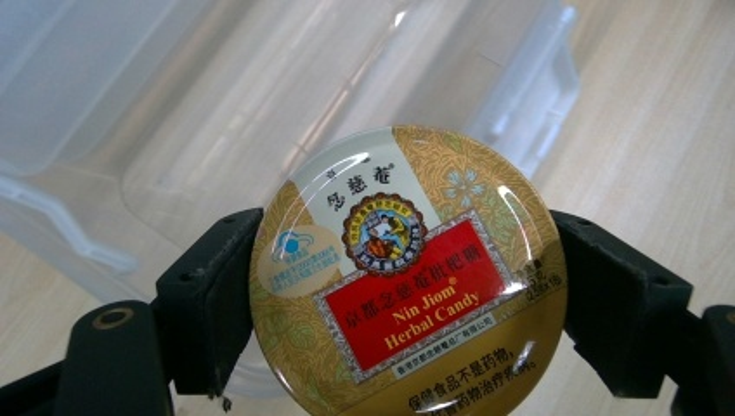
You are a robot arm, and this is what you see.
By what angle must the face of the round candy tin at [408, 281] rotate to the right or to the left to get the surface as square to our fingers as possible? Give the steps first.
Normal (right, down, forward): x=-0.01, y=-0.08, z=-1.00
Fingers: x=0.00, y=-0.30, z=0.95
Result: Turn it right by 1 degree.
